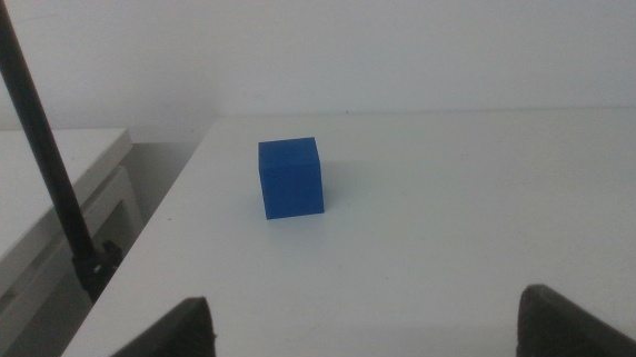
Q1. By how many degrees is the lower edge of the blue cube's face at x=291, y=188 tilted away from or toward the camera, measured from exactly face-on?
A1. 35° away

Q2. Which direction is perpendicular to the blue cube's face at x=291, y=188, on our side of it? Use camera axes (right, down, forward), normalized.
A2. (0.13, 0.56, -0.82)

